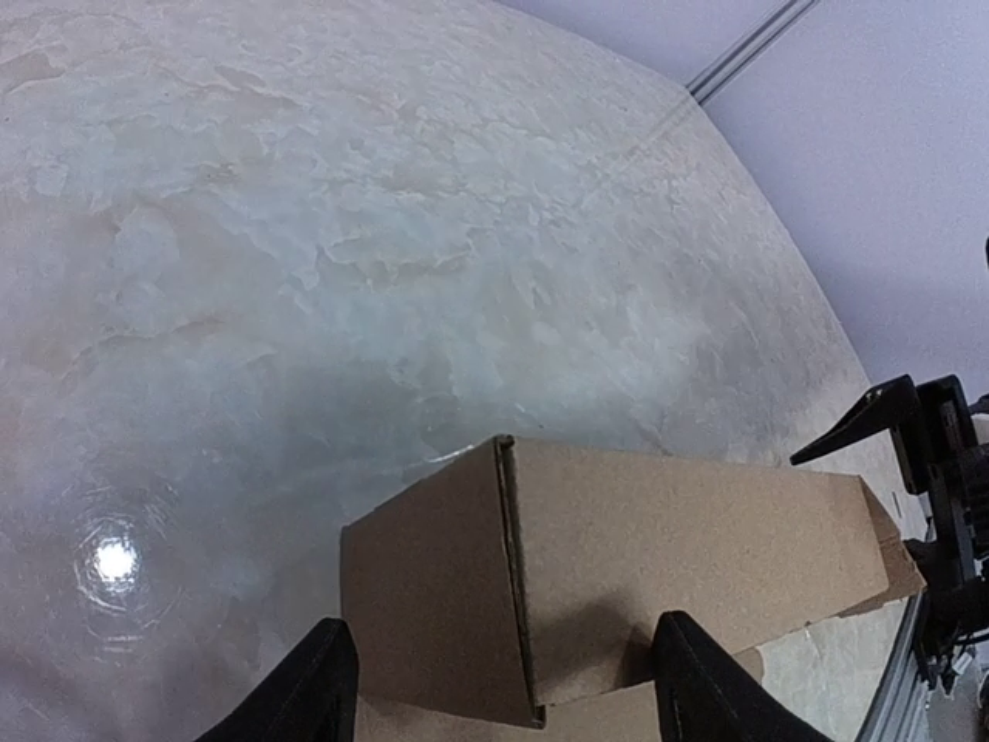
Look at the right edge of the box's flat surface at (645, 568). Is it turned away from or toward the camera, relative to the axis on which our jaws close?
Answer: away
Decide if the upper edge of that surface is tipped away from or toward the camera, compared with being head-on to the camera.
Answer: away
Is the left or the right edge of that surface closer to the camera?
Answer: left
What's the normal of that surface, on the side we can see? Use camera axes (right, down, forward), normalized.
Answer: (0.54, -0.44, -0.72)
